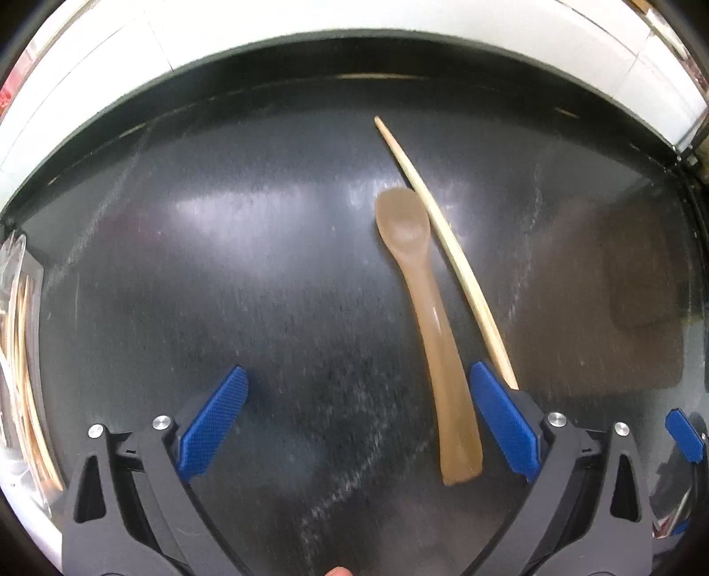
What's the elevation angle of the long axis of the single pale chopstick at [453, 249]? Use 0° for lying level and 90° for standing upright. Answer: 1 degree
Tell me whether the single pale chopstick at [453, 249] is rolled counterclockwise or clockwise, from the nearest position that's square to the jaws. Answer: CCW
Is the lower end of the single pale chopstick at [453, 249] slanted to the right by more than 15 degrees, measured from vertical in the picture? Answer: yes
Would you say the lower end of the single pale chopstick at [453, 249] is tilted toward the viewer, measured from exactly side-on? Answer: yes
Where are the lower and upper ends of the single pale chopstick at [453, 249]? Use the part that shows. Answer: [511, 391] and [375, 117]
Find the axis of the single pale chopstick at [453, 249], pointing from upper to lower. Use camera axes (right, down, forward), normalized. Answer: [0.34, 0.90, -0.27]
